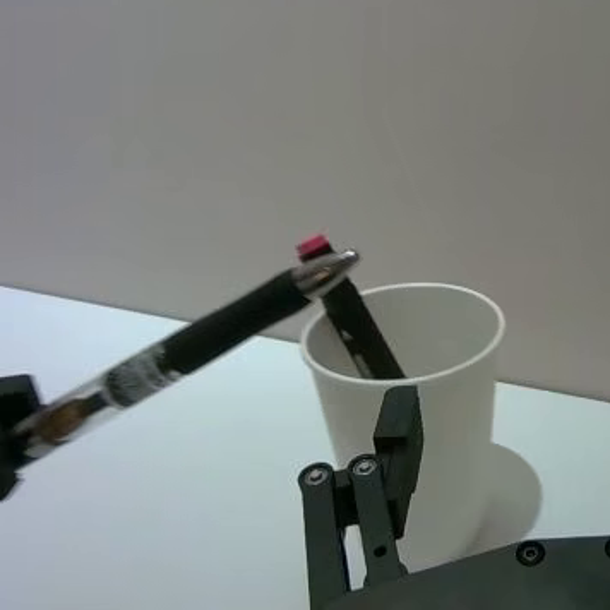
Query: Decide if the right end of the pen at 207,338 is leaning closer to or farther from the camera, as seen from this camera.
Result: closer
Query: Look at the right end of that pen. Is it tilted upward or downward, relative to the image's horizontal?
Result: up
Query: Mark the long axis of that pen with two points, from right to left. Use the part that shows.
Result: 356,252 and 17,447
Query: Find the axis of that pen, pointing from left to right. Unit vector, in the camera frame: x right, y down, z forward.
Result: x=0.82, y=-0.48, z=-0.32
